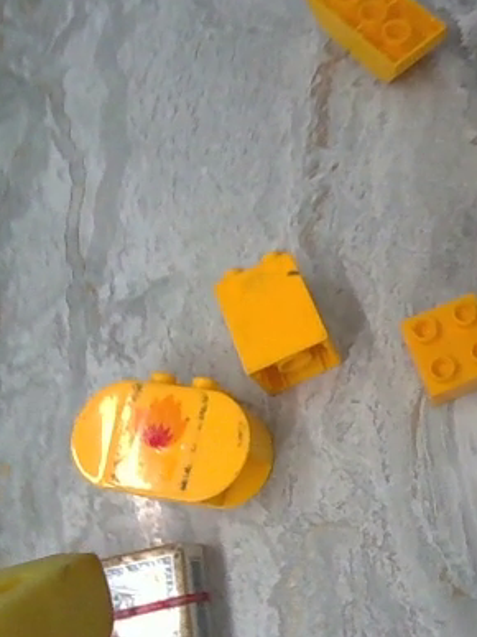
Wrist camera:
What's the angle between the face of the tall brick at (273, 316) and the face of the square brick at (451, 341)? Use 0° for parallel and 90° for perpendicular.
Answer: 2°
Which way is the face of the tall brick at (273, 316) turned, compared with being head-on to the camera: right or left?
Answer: left
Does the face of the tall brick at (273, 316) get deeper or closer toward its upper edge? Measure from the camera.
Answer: deeper
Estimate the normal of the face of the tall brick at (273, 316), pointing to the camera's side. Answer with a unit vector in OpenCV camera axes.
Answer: x=-0.33, y=-0.33, z=-0.88
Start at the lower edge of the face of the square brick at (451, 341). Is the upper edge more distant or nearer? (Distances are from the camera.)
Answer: more distant
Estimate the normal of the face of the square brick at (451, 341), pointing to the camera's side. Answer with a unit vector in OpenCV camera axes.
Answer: x=-0.32, y=-0.37, z=-0.87
